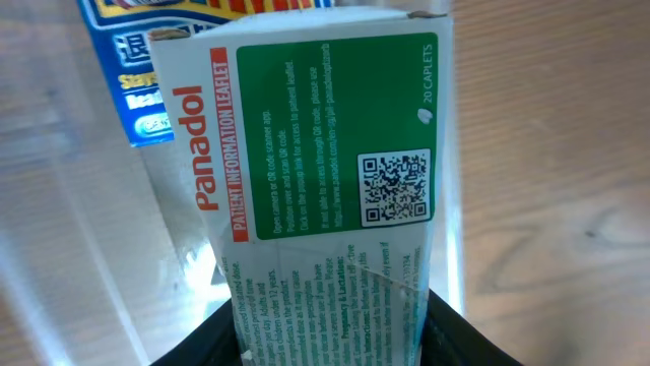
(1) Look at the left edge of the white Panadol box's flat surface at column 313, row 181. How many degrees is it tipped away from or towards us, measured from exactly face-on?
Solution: 0°
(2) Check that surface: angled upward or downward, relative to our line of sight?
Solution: down
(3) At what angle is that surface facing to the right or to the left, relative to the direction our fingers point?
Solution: right by 3°
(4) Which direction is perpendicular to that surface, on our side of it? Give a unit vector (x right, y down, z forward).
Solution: x=0.04, y=0.27, z=-0.96
